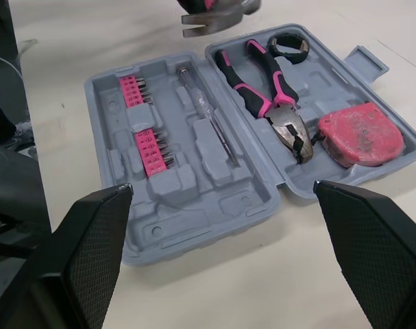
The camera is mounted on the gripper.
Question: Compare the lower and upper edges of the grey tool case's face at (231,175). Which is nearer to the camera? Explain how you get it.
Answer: Normal (right, down, forward): [-0.09, -0.52, -0.85]
Result: lower

